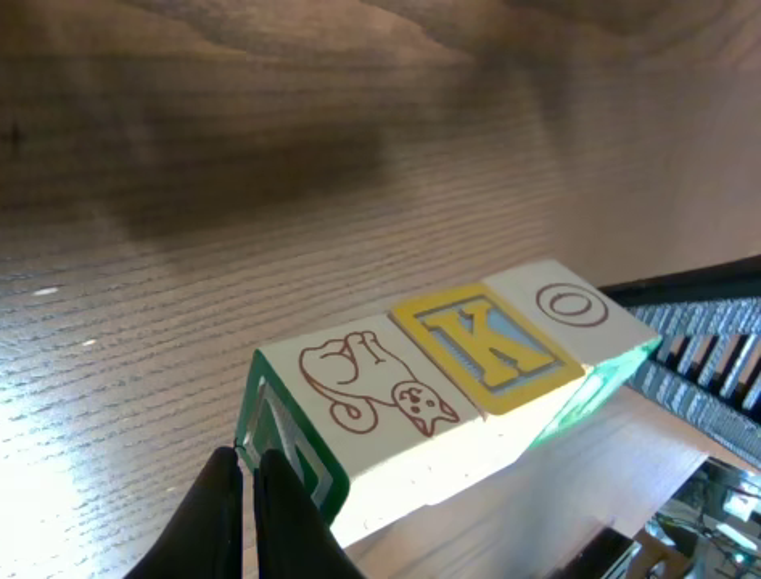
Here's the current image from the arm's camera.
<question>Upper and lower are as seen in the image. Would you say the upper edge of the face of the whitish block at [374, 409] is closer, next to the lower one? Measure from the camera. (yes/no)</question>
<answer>no</answer>
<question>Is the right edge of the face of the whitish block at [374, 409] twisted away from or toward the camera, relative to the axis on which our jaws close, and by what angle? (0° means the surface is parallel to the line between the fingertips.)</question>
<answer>away from the camera by 9 deg</answer>
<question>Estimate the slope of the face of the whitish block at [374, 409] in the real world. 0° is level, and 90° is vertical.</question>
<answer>65 deg</answer>
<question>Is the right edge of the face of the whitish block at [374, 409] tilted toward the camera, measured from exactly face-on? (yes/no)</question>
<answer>no</answer>
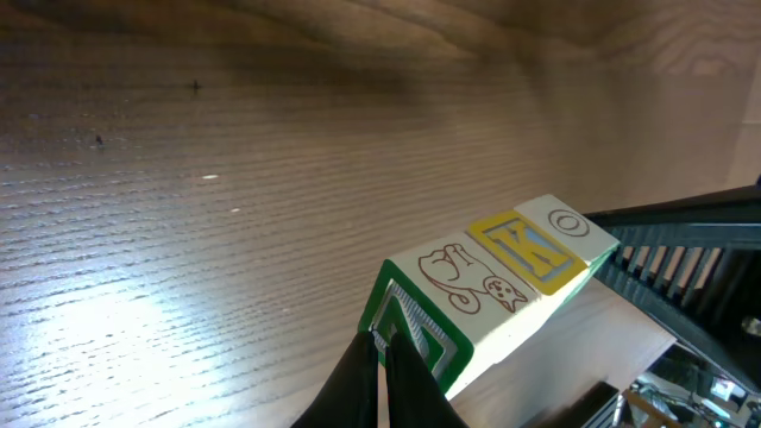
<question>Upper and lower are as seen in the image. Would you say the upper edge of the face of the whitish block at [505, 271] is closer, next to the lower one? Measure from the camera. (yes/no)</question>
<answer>no</answer>
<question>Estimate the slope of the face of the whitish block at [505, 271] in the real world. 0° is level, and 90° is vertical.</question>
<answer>66 deg</answer>
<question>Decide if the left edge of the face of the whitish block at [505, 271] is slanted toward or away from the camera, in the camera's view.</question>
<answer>toward the camera</answer>
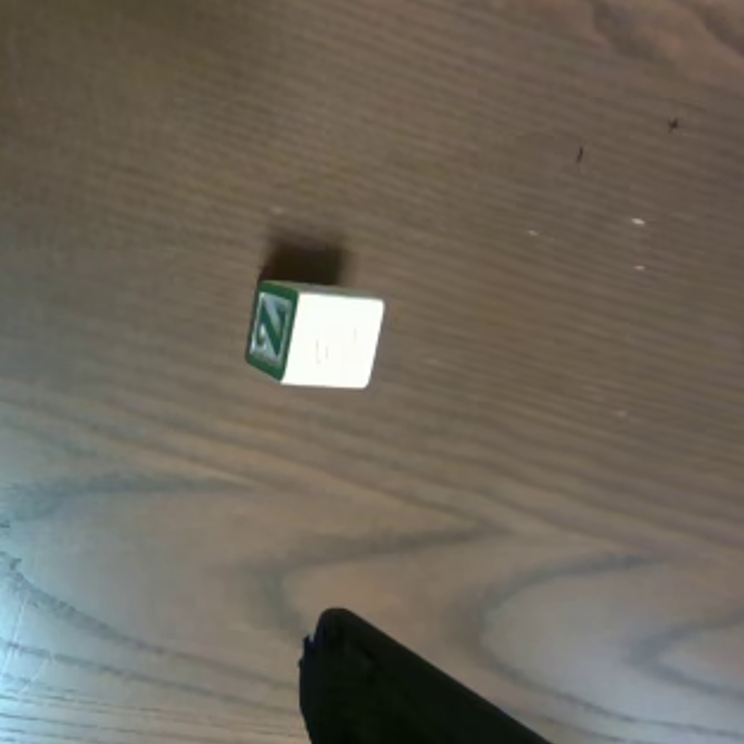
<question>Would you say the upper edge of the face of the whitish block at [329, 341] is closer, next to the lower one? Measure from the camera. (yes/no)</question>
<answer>yes</answer>
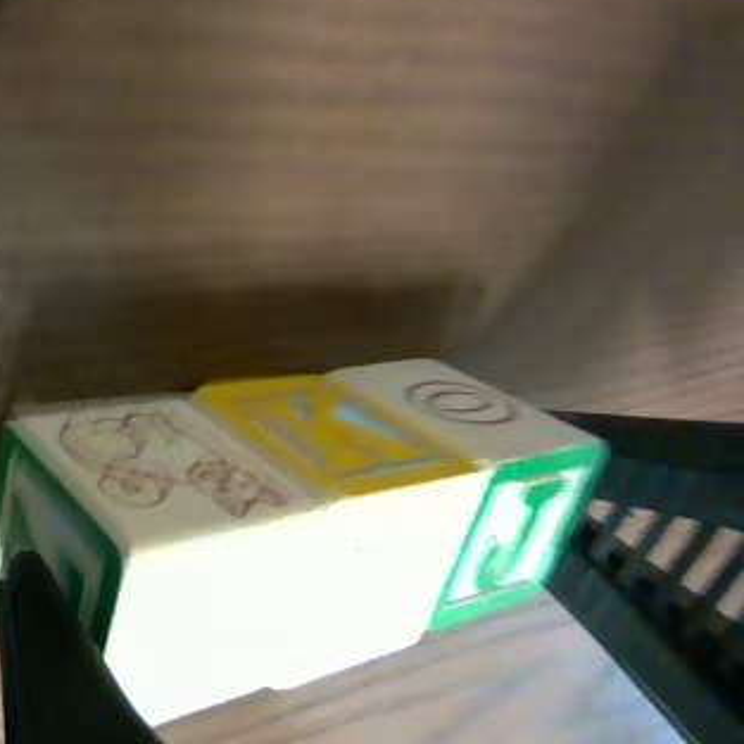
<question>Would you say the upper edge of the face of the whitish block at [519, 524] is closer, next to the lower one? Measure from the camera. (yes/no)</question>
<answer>yes</answer>
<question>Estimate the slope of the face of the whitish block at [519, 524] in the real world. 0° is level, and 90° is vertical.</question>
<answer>2 deg</answer>
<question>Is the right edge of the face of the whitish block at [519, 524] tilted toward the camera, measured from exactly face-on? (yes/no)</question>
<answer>no</answer>
